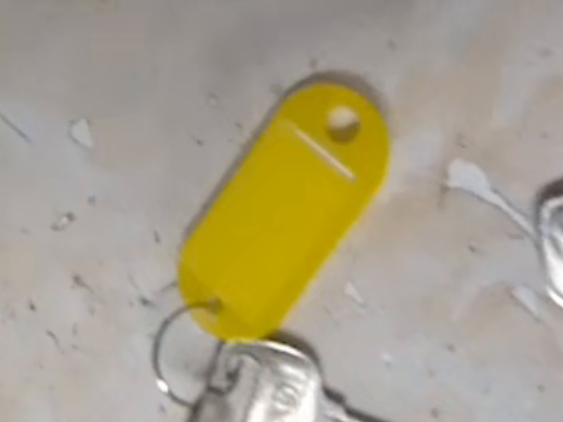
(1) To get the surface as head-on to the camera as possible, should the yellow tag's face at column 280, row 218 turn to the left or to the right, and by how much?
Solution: Turn it to the right by 5 degrees.
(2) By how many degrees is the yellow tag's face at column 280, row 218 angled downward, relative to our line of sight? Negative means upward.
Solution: 6
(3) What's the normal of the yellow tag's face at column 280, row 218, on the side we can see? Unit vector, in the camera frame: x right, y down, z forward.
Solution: (-0.08, 0.10, -0.99)
